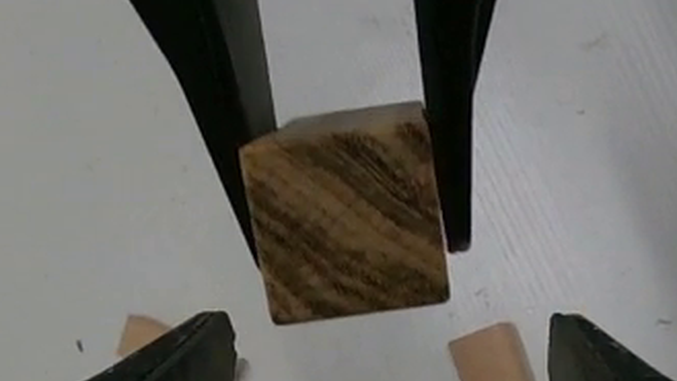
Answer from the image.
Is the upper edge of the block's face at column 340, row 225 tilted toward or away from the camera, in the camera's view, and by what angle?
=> 13° toward
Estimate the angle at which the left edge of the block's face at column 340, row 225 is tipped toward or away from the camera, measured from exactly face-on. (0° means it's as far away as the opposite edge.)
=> 5° away
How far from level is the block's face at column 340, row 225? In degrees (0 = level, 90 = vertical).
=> 27°
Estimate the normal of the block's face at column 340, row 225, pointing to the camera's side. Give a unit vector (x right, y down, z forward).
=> x=-0.09, y=0.19, z=-0.98
